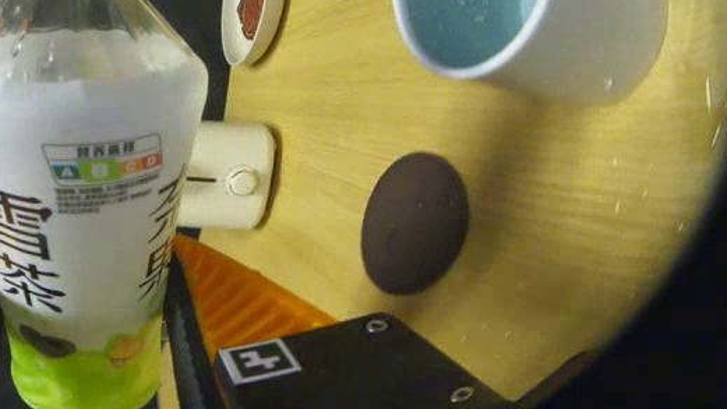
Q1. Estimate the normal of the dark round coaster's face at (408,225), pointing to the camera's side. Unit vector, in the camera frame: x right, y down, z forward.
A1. [-0.82, -0.04, -0.57]

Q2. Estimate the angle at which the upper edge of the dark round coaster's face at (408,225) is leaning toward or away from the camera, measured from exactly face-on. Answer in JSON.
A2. {"direction": "none", "degrees": 0}

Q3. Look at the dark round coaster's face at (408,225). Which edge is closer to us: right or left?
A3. Right.

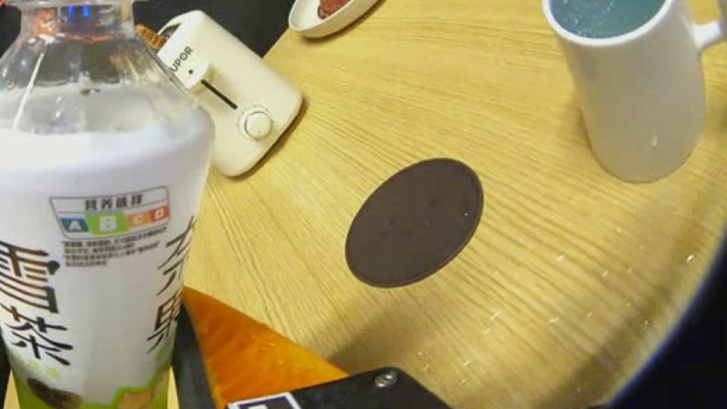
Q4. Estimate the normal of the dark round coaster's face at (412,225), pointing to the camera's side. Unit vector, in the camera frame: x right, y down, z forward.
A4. [-0.55, -0.53, -0.64]

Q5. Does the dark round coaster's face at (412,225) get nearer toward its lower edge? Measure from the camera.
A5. Yes.

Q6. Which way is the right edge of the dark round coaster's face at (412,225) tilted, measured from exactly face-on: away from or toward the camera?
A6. Toward.

